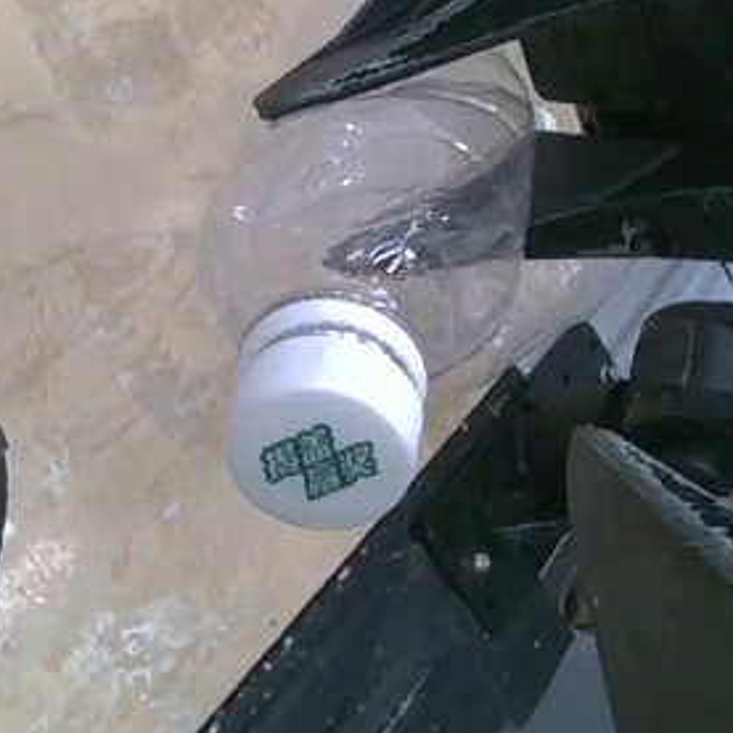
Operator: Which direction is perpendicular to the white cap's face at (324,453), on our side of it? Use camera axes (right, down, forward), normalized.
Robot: x=-0.07, y=0.51, z=-0.86
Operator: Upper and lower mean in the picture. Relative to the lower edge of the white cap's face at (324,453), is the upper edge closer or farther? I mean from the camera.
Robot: Closer
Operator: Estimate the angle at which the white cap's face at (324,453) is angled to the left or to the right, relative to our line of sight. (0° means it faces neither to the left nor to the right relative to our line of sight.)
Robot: Left by 8 degrees
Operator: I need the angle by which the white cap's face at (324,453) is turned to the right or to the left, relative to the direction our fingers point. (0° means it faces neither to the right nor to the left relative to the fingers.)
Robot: Left by 7 degrees
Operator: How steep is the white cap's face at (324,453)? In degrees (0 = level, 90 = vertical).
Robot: 64 degrees
